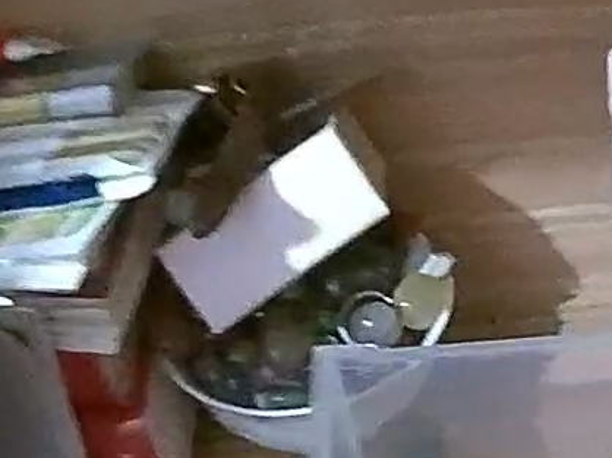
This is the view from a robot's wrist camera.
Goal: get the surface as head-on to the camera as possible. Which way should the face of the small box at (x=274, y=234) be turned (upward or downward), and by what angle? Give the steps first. Normal (right, down, forward): (-0.06, 0.30, -0.95)
Result: turn it up by 18 deg
